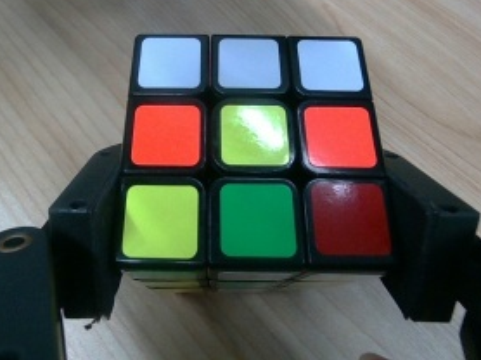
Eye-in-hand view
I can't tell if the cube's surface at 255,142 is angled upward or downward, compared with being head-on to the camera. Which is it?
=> Upward.
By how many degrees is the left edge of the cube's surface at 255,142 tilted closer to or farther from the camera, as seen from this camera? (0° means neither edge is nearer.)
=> Closer to the camera by 9°.
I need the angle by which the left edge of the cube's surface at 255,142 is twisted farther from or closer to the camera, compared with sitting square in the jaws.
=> Closer to the camera by 1°.
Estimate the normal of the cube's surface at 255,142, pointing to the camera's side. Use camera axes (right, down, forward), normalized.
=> [0.11, -0.41, -0.91]
